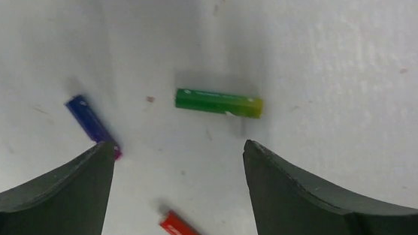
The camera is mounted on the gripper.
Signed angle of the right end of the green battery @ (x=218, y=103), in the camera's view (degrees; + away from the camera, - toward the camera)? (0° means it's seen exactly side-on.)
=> -4
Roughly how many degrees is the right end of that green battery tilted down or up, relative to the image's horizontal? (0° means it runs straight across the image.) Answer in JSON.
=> {"direction": "down", "degrees": 7}
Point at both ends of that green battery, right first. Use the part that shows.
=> (x=262, y=109) and (x=175, y=97)
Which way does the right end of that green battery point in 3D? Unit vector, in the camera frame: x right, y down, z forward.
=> (0.99, 0.14, -0.10)
